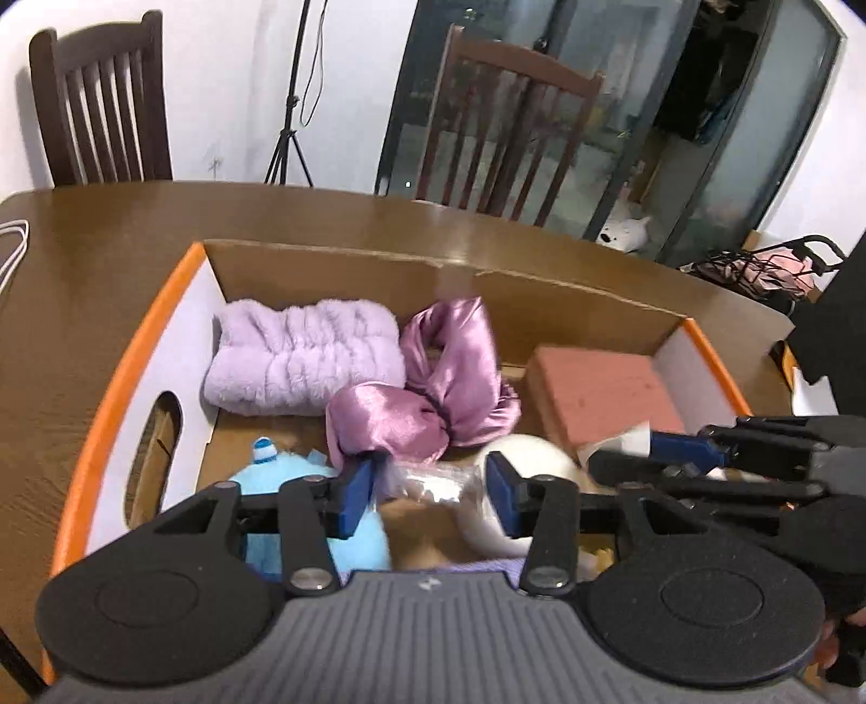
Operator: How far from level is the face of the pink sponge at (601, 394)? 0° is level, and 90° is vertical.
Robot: 2 deg.
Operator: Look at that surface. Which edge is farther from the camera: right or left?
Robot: Right.
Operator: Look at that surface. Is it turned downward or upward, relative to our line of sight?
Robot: Up.
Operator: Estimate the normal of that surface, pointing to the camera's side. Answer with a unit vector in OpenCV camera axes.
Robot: x=0.23, y=-0.66, z=-0.71
